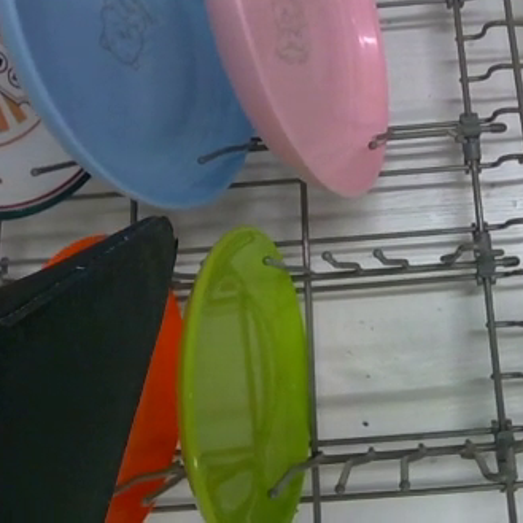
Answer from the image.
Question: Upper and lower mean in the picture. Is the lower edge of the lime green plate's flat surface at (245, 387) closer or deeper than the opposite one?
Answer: closer

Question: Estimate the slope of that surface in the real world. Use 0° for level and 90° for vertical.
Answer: 81 deg

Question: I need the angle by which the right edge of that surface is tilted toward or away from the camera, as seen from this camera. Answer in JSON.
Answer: {"direction": "away", "degrees": 68}

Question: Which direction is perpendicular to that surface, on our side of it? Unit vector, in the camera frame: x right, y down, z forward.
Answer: (0.93, -0.15, -0.34)

